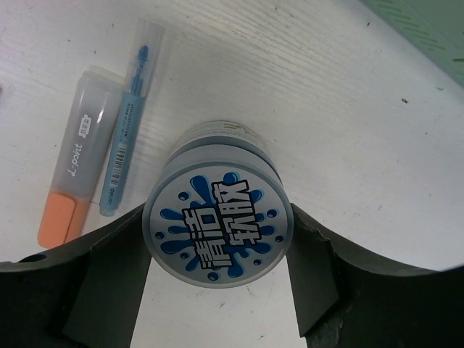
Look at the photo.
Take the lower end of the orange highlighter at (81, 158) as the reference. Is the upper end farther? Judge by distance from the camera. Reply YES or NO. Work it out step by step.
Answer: Ends: upper (109, 71); lower (52, 248)
Axis, lower to upper (right, down, forward): [0.41, -0.89, -0.20]
Result: NO
